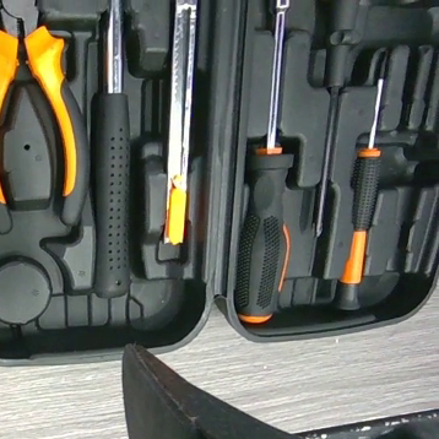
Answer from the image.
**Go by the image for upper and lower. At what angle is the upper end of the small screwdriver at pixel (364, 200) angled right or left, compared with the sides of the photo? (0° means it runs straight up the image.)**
8 deg right

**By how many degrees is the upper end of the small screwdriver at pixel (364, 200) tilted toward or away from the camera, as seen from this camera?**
5 deg toward the camera

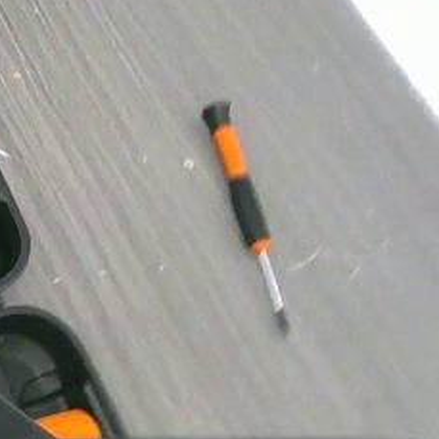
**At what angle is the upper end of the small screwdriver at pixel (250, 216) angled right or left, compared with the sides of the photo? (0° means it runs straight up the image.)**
17 deg left

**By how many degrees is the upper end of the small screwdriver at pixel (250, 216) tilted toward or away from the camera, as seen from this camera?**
17 deg away from the camera

